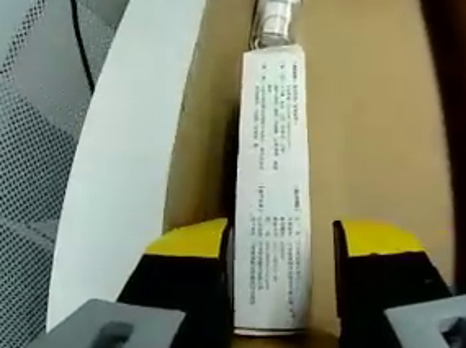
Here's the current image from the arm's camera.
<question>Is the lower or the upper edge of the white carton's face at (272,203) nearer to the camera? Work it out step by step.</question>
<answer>Normal (right, down, forward): x=-0.20, y=-0.25, z=-0.95
Result: the lower edge</answer>
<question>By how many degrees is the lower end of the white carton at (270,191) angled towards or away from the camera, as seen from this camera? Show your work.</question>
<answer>Ends: lower (270,334); upper (272,46)
Axis, upper to lower (right, down, forward): x=-0.05, y=0.97, z=-0.24
Result: 14° towards the camera</answer>
